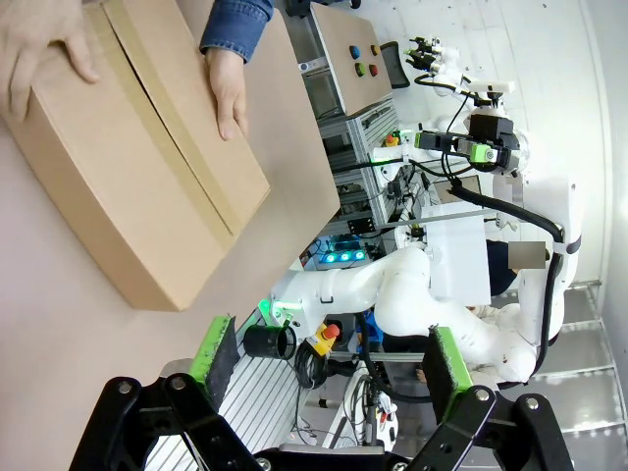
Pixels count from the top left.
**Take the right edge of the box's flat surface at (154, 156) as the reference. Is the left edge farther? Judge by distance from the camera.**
Nope

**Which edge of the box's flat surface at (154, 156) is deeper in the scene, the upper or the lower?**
Upper

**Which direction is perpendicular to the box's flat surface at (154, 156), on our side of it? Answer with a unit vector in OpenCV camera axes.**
[0.87, -0.11, -0.48]

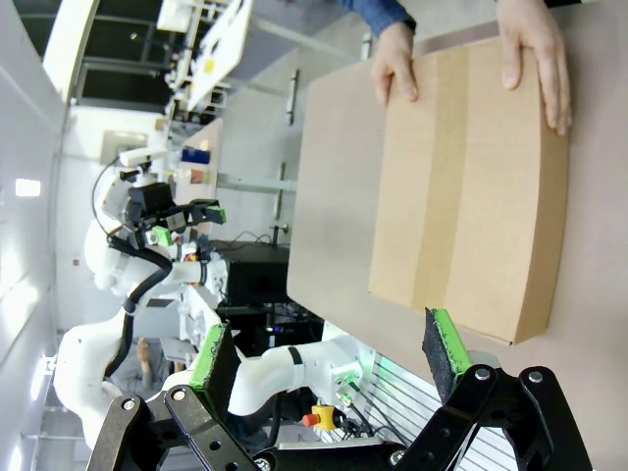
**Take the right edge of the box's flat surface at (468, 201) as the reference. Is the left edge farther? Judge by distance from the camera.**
Yep

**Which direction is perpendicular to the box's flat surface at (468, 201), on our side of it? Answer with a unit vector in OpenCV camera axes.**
[-0.87, -0.05, -0.49]

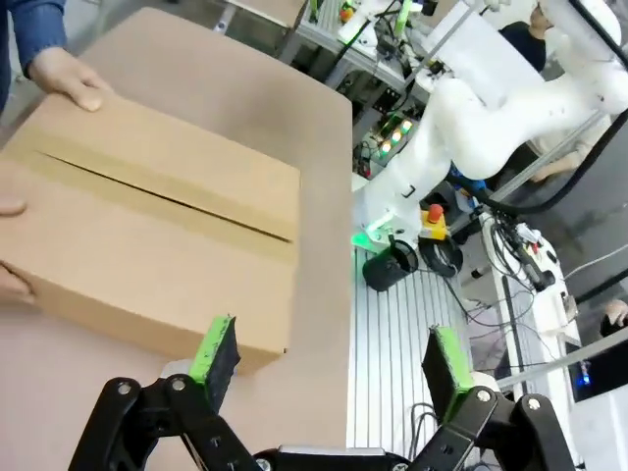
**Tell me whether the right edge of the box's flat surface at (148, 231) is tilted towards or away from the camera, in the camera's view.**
Away

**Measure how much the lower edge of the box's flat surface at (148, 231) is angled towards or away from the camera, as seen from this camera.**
31° towards

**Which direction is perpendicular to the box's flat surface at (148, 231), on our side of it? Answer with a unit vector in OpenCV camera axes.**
[0.49, -0.51, -0.71]

